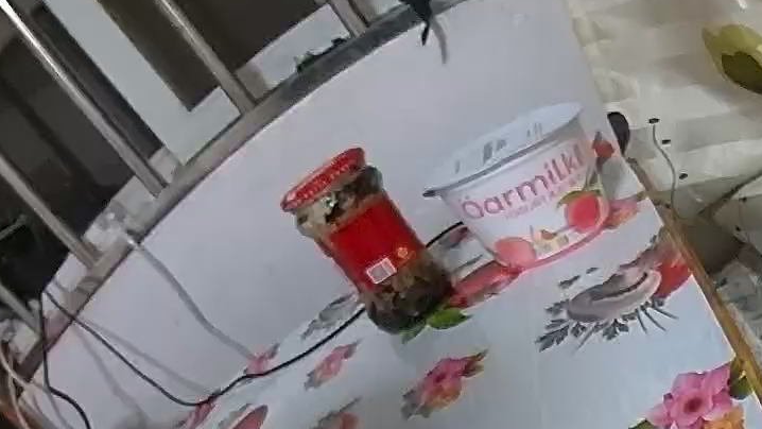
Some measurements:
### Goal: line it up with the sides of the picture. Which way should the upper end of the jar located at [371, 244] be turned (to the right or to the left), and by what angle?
turn it right by 36 degrees

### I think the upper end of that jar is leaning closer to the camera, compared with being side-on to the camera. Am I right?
yes

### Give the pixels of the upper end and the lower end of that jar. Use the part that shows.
[317, 170] and [426, 319]

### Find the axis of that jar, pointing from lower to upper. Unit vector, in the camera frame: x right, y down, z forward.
(-0.56, -0.81, -0.19)

